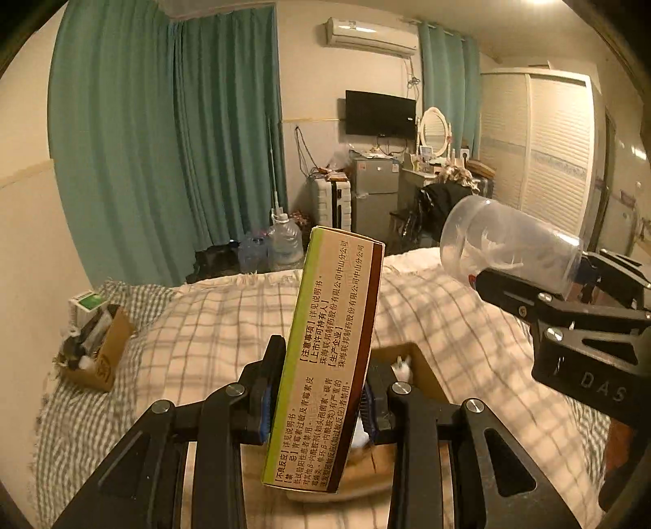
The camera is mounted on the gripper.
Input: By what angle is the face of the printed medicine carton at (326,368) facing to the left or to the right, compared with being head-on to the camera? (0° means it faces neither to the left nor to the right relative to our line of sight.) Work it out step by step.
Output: Normal (right, down, forward): (0.15, -0.31, -0.94)
Result: 9° to the right.
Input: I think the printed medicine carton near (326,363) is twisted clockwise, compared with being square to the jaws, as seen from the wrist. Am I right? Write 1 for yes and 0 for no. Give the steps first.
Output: Ends: upper (349,231); lower (298,492)
Axis, lower to upper (right, down, forward): (0.18, -0.92, 0.34)
Fingers: (-0.05, -0.21, 0.98)
Result: 1
